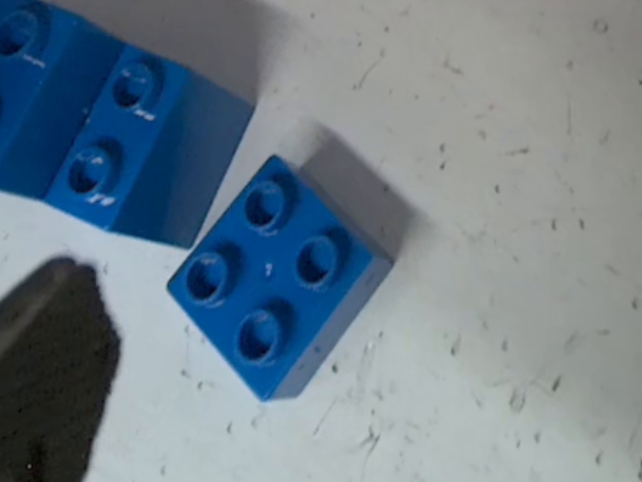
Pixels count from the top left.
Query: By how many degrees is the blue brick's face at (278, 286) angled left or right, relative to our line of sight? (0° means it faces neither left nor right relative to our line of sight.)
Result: left by 17 degrees
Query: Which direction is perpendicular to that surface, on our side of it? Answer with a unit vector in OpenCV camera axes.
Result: x=-0.26, y=-0.13, z=-0.96
